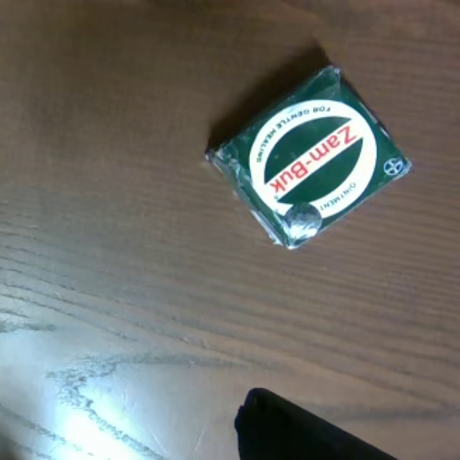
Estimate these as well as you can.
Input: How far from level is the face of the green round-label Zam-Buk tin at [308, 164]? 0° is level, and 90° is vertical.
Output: 1°
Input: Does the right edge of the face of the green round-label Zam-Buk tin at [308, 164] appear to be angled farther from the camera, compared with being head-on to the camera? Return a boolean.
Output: true
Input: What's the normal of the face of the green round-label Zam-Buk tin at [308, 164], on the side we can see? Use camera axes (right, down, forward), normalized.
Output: (0.28, 0.12, -0.95)
